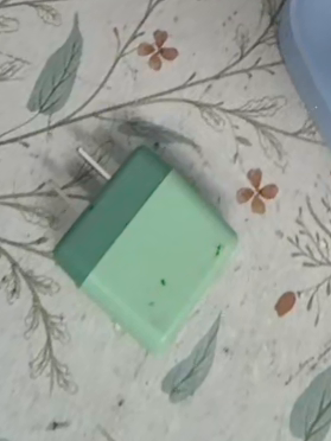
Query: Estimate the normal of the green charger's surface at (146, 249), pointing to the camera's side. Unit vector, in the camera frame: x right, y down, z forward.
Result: (0.06, -0.05, -1.00)
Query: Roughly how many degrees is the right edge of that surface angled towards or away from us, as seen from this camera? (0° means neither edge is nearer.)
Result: away by 2 degrees
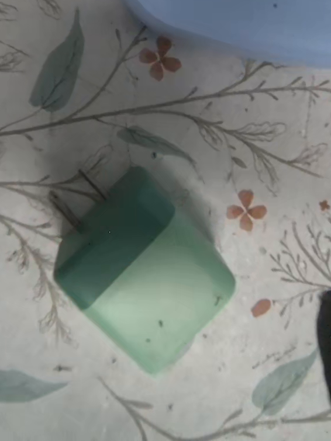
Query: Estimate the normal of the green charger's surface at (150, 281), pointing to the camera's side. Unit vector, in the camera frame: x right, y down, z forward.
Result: (0.17, 0.36, -0.92)
